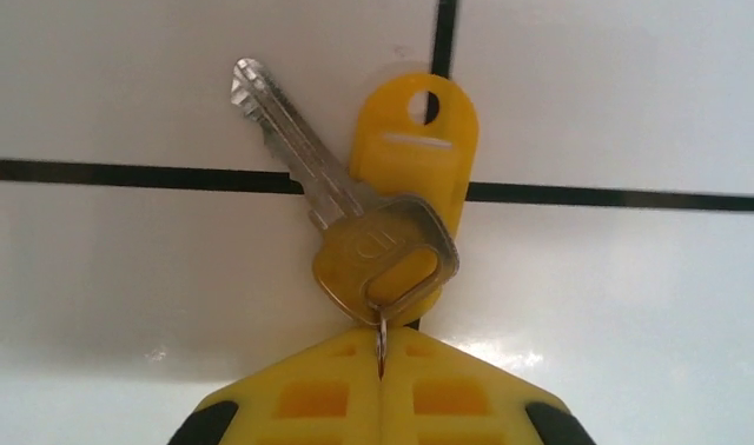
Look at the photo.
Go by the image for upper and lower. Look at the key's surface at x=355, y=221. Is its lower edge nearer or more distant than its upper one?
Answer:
more distant
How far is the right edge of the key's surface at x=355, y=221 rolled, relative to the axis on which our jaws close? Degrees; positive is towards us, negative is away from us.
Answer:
-1
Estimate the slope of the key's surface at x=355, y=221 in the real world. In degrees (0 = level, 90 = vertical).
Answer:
8 degrees
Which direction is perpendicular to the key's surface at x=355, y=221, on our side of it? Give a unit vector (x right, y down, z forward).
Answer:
x=0.01, y=0.30, z=-0.95
